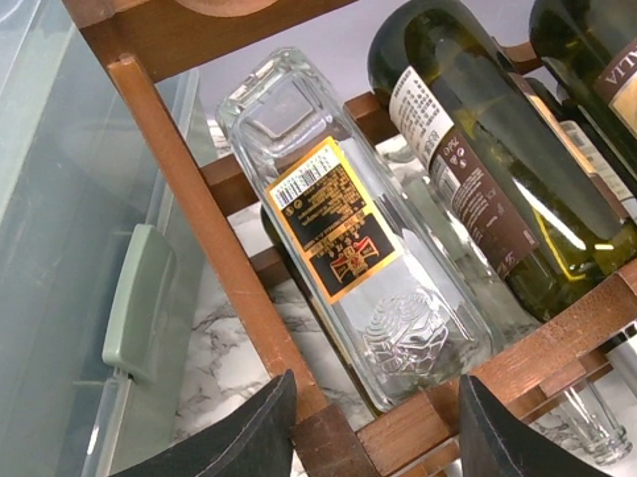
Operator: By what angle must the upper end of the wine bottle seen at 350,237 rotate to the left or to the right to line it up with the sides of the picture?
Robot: Turn it 30 degrees to the right.
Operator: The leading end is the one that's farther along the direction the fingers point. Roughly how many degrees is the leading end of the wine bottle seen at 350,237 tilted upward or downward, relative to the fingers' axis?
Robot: 26 degrees upward.
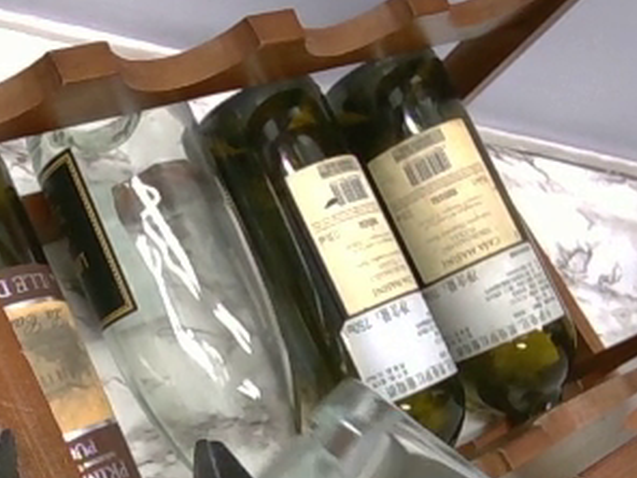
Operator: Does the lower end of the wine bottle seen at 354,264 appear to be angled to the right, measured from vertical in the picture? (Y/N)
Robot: Y
